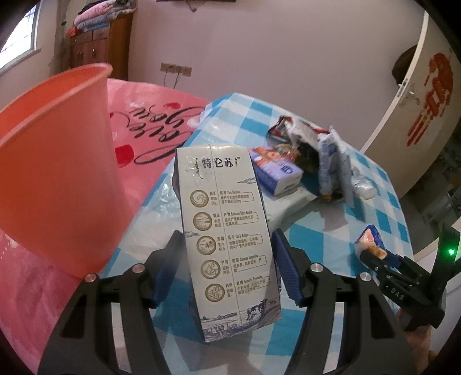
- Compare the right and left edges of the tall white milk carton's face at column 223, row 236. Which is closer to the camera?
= Left.
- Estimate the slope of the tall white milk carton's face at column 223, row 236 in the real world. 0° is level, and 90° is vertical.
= 15°.
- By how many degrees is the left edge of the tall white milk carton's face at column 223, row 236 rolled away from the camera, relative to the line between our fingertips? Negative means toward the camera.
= -13
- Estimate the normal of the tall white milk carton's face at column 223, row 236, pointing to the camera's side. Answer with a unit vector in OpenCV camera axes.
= (0.26, -0.38, -0.89)
